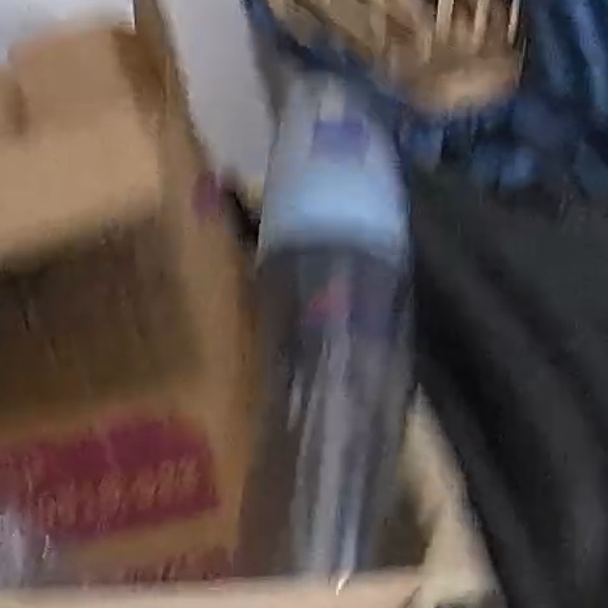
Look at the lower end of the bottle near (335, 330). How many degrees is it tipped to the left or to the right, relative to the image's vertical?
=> 2 degrees left
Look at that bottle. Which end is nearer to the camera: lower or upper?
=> Lower
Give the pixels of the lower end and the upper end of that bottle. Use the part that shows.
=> (311, 585) and (328, 75)
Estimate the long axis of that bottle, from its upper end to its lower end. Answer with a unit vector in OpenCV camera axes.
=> [-0.06, 0.92, -0.39]
